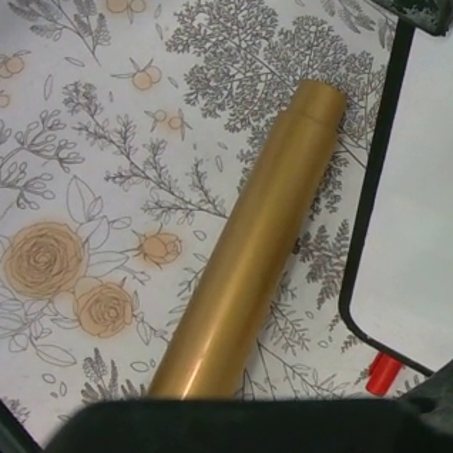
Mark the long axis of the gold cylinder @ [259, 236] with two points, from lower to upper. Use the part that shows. [189, 405] and [324, 83]
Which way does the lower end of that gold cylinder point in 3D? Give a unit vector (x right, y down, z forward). x=-0.36, y=0.93, z=-0.05
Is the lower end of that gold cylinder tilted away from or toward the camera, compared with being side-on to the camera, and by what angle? 3 degrees toward
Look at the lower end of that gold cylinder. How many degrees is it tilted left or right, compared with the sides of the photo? 23 degrees left
